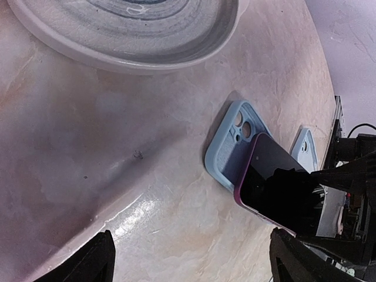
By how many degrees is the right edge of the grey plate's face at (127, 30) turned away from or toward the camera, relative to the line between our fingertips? 39 degrees away
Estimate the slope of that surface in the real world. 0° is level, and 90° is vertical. 0 degrees
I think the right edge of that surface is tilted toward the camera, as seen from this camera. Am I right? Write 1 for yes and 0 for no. 0
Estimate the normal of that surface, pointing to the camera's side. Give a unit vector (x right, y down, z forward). [0.63, 0.02, -0.78]
